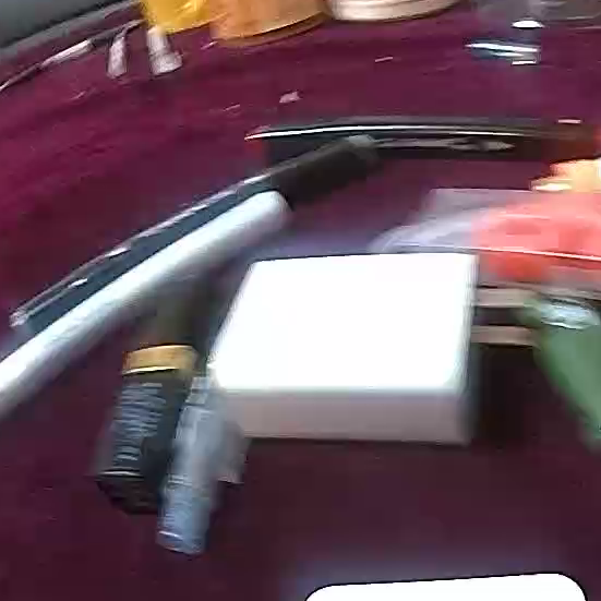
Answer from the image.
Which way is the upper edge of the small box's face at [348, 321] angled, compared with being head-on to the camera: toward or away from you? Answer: Away
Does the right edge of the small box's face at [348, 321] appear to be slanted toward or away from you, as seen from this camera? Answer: Toward
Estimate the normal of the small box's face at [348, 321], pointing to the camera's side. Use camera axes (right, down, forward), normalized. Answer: (-0.27, -0.70, -0.66)
